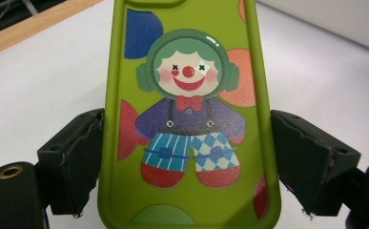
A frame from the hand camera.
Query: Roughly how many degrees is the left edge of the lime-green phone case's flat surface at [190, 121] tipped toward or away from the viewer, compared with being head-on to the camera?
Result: Toward by 6 degrees.
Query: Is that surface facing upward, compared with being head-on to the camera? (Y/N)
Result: Y
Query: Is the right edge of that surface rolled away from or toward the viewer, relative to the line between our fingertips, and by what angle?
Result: 0 degrees.
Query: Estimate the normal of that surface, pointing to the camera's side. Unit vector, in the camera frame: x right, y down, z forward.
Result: (0.08, -0.25, -0.97)
